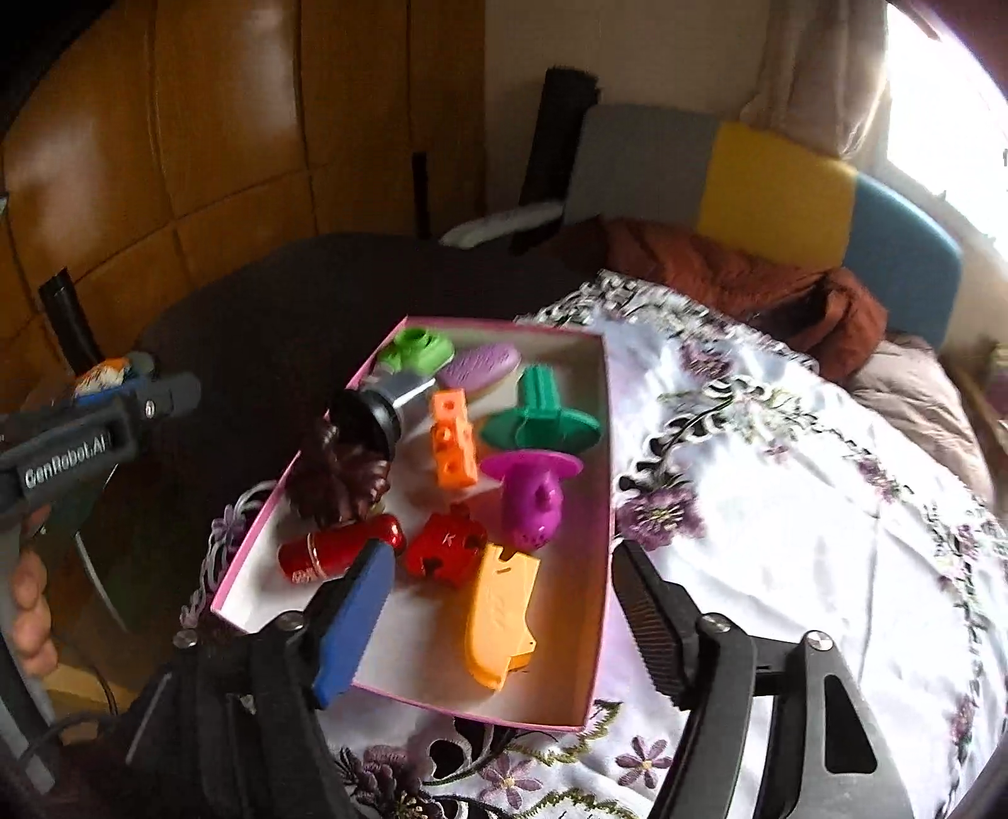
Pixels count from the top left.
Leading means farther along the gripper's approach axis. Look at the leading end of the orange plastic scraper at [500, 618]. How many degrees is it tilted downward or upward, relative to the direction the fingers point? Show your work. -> Ends: upper [509, 546]; lower [490, 689]
Axis, lower to upper (right, down, forward): x=0.12, y=-0.70, z=0.70
Fingers: x=-0.01, y=-0.18, z=0.98
Result: upward by 35°
